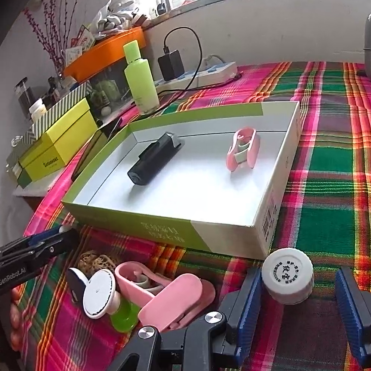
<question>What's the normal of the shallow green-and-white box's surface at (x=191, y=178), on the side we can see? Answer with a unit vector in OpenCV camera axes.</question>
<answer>(-0.42, -0.70, -0.58)</answer>
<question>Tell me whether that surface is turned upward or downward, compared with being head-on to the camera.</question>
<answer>up</answer>
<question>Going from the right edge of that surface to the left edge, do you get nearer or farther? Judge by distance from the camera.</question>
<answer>farther</answer>
